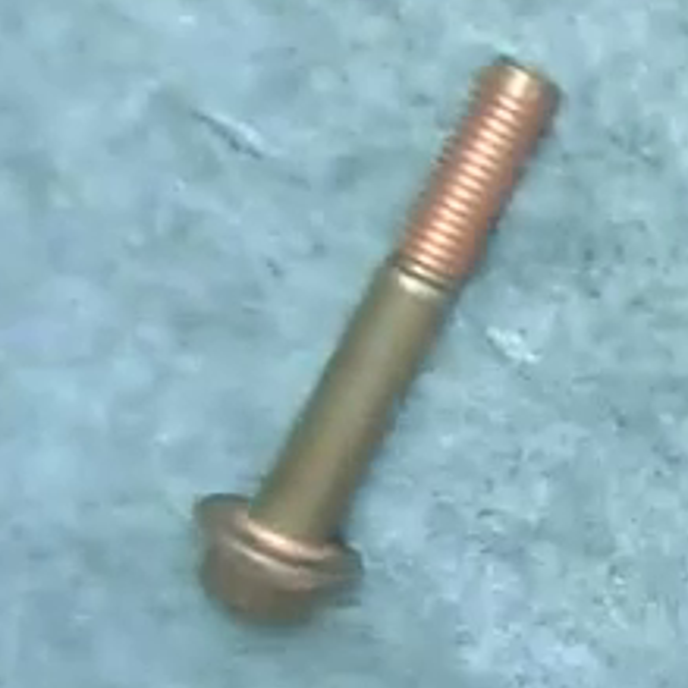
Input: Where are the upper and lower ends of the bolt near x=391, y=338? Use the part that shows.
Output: x=533, y=69 and x=242, y=617
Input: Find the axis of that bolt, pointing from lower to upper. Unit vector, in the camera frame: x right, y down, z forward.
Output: (0.44, -0.87, -0.21)
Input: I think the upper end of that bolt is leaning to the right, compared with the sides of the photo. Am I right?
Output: Yes.
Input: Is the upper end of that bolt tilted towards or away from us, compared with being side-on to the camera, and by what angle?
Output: 12 degrees towards.
